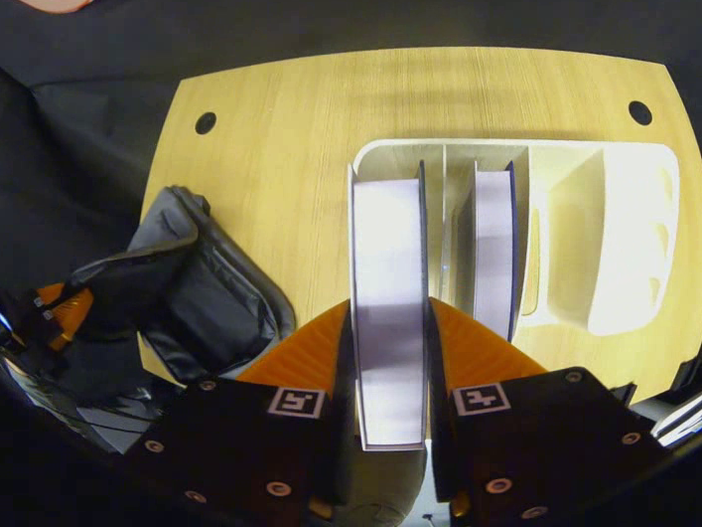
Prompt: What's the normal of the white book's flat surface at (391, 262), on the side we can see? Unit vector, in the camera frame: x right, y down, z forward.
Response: x=-0.14, y=-0.03, z=-0.99

